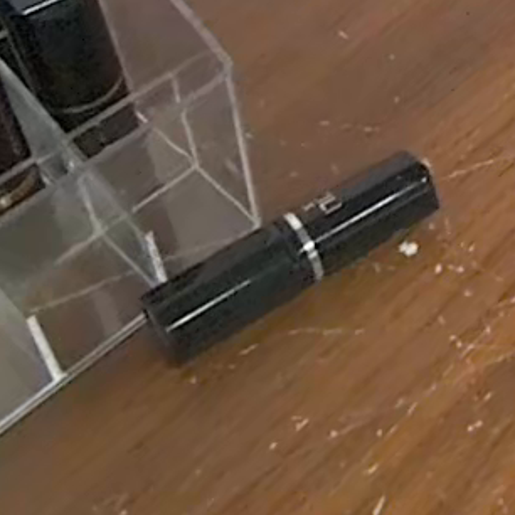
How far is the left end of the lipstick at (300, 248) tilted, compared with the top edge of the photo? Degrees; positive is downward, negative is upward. 31
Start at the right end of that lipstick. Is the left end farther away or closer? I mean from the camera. Closer.
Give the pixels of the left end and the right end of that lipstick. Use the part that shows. (155, 335) and (429, 171)
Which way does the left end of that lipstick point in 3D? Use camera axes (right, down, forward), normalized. (-0.87, 0.48, -0.11)
